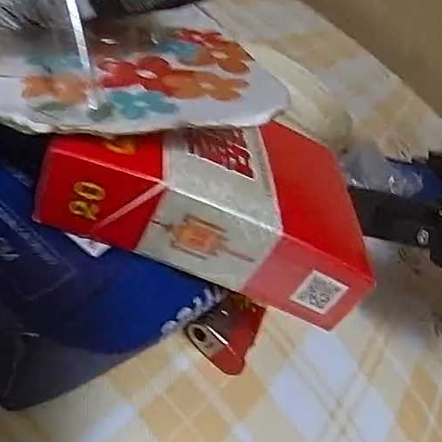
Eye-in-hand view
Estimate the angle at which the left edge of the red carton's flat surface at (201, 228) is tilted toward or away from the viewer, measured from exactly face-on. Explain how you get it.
Normal (right, down, forward): x=0.06, y=0.65, z=-0.76
Result: toward by 3 deg
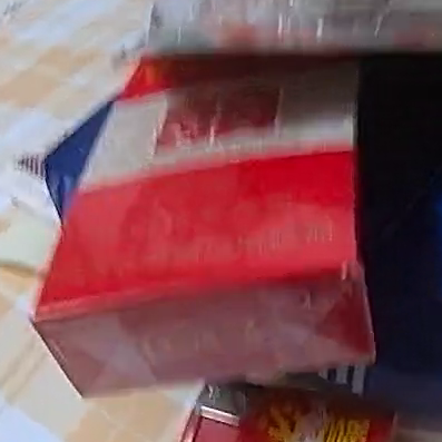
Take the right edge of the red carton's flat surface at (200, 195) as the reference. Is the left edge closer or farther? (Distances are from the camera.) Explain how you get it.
Normal (right, down, forward): x=-0.27, y=-0.73, z=-0.63
Result: farther
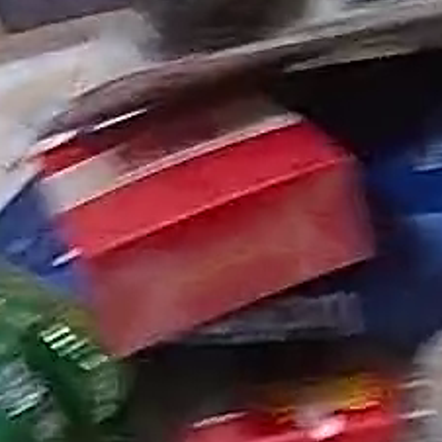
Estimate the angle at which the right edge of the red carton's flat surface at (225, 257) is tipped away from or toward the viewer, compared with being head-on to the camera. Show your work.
Normal (right, down, forward): x=0.20, y=0.25, z=-0.95
Result: away by 12 deg
